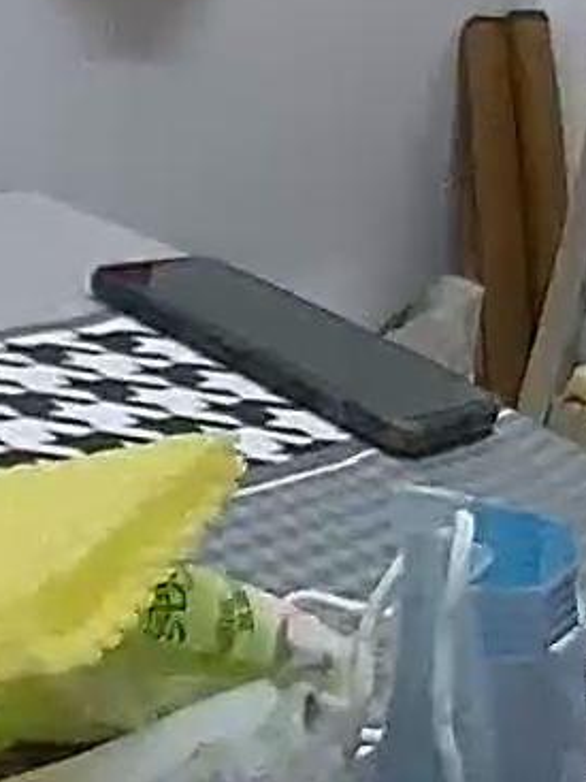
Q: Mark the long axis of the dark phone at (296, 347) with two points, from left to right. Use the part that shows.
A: (102, 256) and (485, 446)
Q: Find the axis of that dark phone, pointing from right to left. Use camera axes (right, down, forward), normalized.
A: x=-0.78, y=-0.39, z=0.50
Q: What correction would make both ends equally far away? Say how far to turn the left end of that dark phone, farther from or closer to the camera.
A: Turn it closer to the camera by 31°.
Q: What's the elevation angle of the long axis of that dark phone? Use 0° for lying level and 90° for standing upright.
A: 1°.
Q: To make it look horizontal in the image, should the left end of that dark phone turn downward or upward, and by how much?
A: Turn it downward by 26°.
